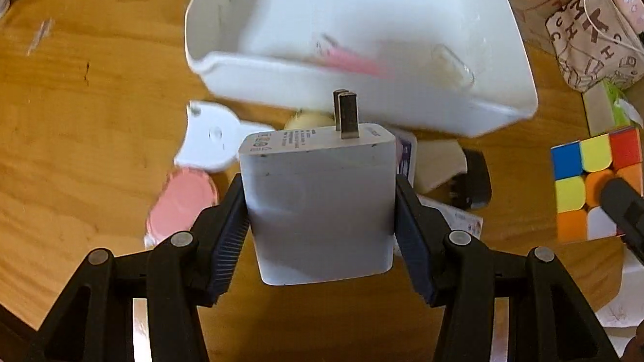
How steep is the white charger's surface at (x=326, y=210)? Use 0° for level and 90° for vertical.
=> 31°
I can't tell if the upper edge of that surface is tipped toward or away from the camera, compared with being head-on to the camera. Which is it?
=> toward
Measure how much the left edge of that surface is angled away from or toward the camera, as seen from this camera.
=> 7° toward
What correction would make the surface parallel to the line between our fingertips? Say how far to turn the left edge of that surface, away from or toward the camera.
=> turn it 4° away from the camera
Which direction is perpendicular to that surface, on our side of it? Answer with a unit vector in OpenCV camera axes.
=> x=0.10, y=0.38, z=-0.92
